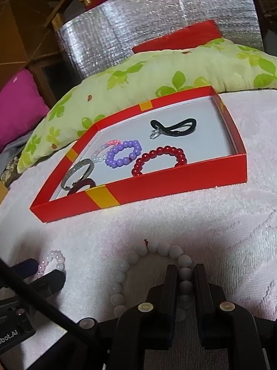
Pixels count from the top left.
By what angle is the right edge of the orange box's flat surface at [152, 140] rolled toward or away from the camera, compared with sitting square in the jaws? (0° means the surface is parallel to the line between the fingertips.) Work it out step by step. Normal (right, down, forward): [-0.40, -0.73, -0.55]
Line between the fingertips: [0.97, -0.02, -0.23]
Result: Toward the camera by 14 deg
